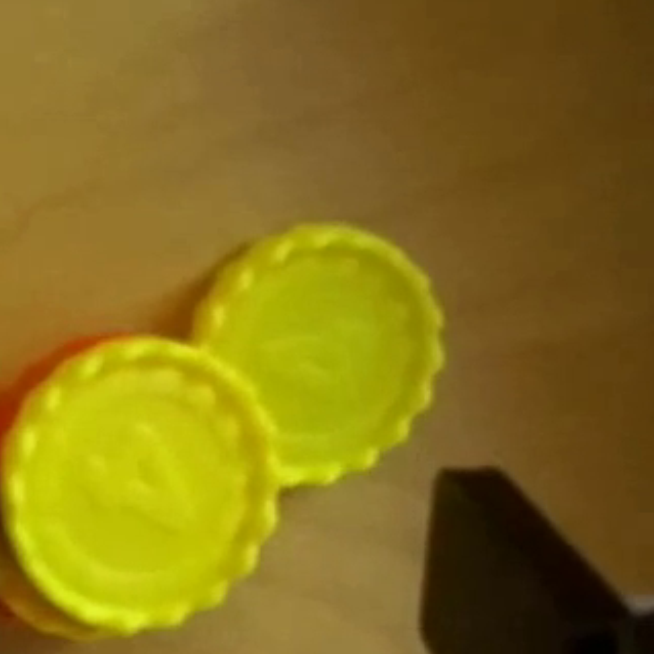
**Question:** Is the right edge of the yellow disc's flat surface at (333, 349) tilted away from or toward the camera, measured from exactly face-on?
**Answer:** away from the camera

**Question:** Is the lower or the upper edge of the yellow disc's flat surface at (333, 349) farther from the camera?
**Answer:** the lower edge

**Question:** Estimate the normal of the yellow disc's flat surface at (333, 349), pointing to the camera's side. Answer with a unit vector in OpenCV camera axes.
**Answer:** (0.41, 0.27, -0.87)

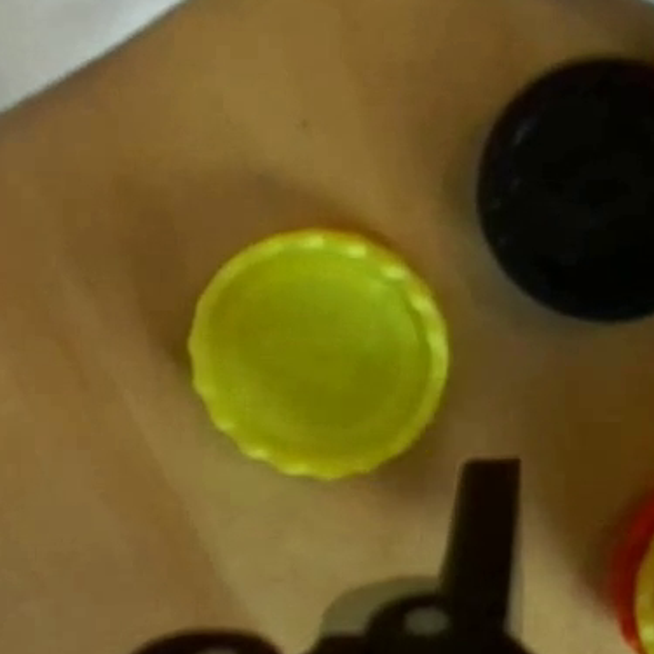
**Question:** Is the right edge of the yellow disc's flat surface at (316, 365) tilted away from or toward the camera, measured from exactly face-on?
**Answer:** toward the camera

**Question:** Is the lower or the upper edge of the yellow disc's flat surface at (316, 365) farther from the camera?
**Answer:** the lower edge

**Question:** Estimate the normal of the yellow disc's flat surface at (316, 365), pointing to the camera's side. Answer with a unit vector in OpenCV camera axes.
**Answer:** (-0.17, 0.27, -0.95)

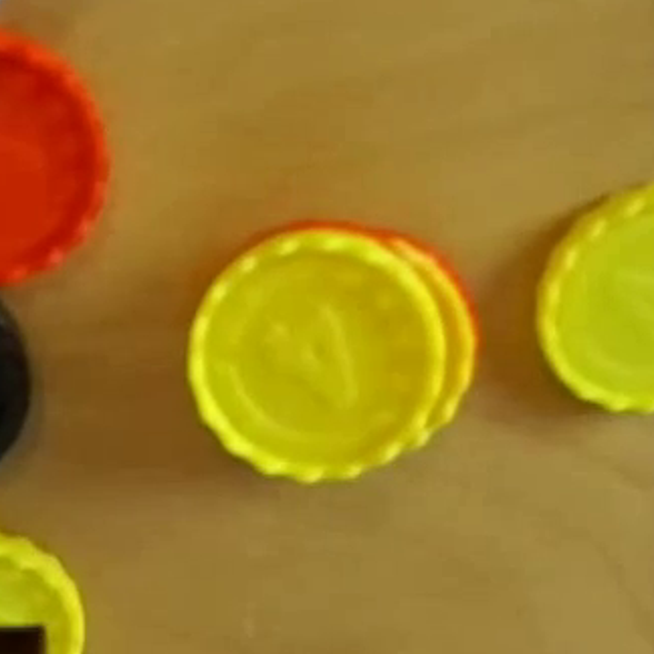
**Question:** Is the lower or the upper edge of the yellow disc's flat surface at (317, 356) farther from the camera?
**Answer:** the lower edge

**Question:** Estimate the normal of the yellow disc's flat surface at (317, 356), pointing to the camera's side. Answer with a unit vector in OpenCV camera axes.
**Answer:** (-0.01, 0.26, -0.97)

